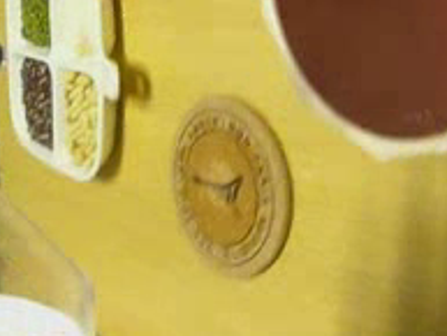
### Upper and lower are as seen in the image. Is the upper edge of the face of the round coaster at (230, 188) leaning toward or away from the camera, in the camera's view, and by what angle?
5° toward the camera

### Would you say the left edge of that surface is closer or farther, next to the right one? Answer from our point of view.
farther

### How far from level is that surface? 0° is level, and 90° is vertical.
2°

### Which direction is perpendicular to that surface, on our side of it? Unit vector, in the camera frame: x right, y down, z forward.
x=-0.79, y=0.04, z=-0.61

